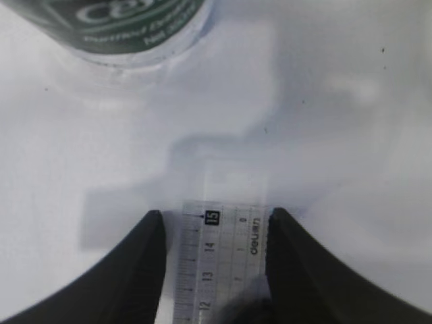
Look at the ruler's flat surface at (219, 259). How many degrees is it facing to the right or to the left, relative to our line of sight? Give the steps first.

Normal (right, down, forward): (0.03, 0.02, -1.00)
Result: 3° to the right

